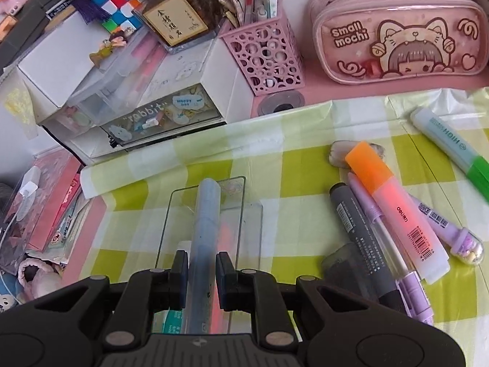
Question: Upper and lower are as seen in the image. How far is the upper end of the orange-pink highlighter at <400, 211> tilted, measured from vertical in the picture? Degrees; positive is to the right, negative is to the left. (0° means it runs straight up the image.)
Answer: -32

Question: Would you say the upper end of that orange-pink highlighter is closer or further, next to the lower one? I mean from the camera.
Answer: further

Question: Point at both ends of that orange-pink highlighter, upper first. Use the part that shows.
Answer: <354, 147> and <436, 280>

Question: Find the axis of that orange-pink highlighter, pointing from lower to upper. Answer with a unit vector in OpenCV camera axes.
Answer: x=-0.35, y=-0.75, z=0.56

